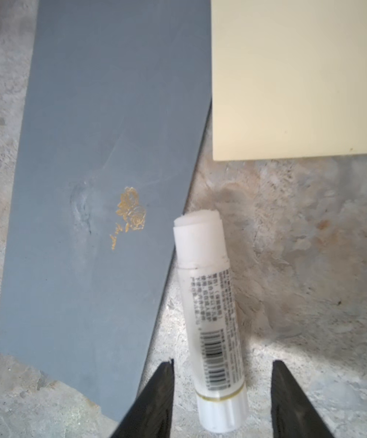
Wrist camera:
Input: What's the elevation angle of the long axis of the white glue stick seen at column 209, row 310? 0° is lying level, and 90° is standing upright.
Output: 1 deg
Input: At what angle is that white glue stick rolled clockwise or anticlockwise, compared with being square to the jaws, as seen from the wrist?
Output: anticlockwise by 9 deg
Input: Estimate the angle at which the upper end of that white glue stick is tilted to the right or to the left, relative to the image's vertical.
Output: left by 8 deg
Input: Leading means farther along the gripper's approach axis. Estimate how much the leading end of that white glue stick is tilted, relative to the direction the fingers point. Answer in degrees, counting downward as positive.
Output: -66
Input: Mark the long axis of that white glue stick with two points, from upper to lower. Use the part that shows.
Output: column 196, row 211 and column 226, row 432
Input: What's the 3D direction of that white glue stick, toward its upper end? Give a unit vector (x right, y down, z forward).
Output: (-0.15, -0.99, 0.03)
